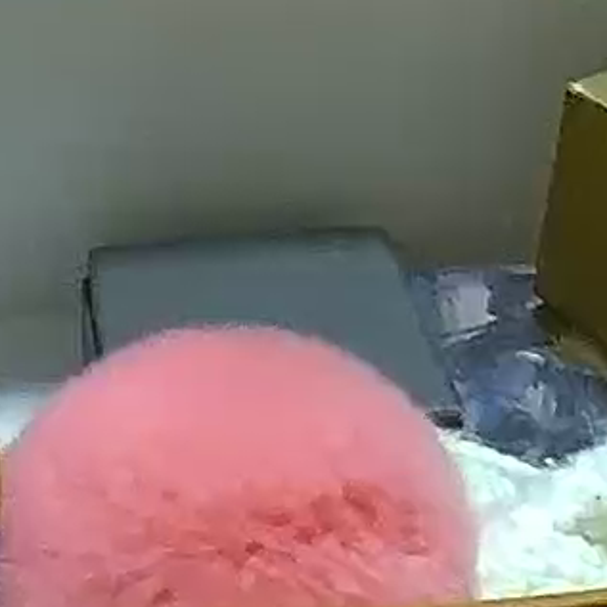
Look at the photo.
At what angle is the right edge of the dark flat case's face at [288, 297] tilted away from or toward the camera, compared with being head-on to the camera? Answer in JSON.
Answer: {"direction": "away", "degrees": 8}
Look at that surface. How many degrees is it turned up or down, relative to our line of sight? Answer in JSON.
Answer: {"direction": "up", "degrees": 54}
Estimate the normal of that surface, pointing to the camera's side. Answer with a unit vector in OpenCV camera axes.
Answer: [0.09, -0.80, -0.59]
